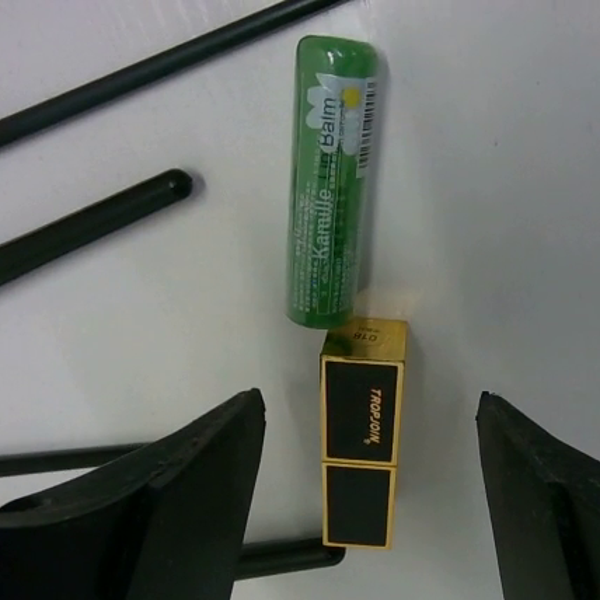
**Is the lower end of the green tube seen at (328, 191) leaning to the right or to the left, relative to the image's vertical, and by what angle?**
5° left

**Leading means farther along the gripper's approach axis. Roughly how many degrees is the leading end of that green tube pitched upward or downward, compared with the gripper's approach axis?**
68° up

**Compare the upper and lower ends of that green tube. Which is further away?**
lower

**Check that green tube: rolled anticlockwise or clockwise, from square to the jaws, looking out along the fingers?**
clockwise

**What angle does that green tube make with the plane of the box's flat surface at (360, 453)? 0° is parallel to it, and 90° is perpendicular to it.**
2°

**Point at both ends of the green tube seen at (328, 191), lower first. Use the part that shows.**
(317, 328) and (340, 38)

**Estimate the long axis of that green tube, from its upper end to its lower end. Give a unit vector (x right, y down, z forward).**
x=-0.06, y=0.91, z=0.42

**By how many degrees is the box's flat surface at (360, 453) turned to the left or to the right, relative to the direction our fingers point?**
5° left

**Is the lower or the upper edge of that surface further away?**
lower

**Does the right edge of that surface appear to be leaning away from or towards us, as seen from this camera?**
towards

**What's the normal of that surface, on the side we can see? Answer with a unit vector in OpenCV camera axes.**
x=-0.22, y=0.43, z=-0.88

